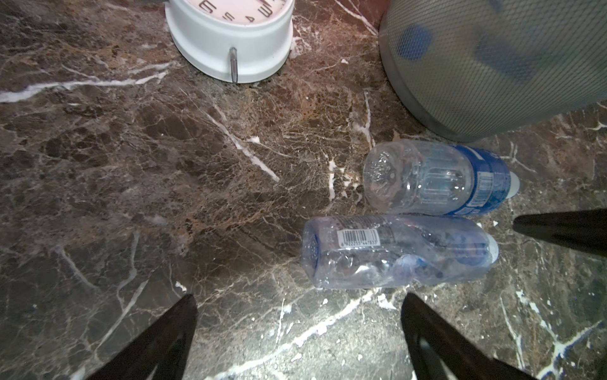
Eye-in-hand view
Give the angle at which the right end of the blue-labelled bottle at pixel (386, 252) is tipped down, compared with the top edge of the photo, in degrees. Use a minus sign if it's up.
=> -3
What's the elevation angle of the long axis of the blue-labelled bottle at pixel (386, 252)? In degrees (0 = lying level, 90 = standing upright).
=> 1°
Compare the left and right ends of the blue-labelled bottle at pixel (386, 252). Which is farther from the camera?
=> The right end
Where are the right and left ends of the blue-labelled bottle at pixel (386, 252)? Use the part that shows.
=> (498, 247) and (302, 256)
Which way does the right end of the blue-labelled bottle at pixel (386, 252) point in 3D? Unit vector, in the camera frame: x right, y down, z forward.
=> x=0.96, y=0.04, z=0.29
